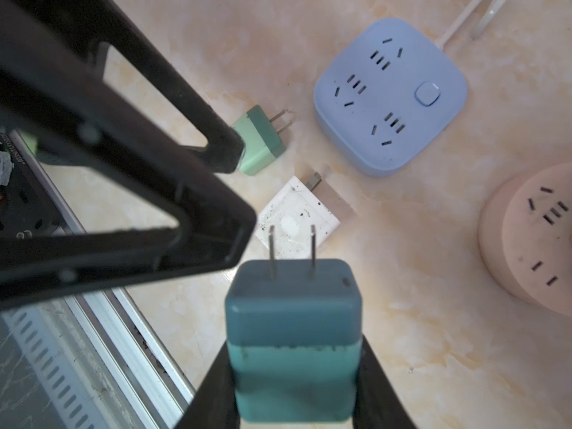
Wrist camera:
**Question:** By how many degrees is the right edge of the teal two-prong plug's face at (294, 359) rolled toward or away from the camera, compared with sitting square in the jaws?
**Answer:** 1 degree toward the camera

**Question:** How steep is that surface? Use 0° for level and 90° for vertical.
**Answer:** 20 degrees

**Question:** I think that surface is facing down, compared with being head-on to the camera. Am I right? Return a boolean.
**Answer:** true

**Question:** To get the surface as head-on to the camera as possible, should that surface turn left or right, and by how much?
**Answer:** 0 degrees

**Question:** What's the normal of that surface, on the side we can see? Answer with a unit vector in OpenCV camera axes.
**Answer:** (-0.03, 0.26, -0.96)

